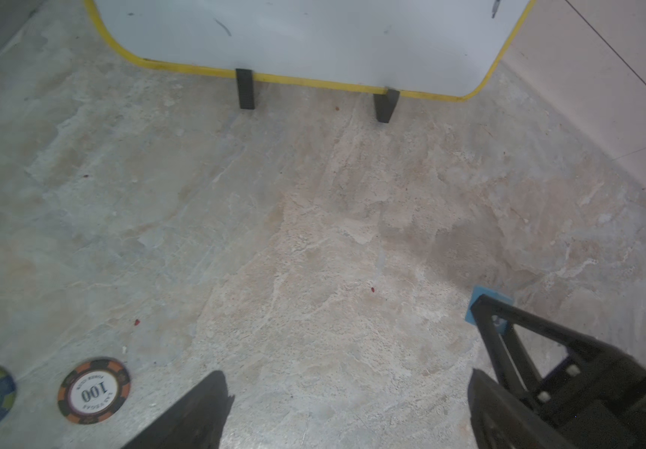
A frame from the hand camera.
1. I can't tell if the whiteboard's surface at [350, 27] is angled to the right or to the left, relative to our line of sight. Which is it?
right
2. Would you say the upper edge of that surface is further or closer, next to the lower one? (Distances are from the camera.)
closer
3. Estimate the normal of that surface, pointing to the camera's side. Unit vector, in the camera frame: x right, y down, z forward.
x=0.20, y=0.76, z=-0.61
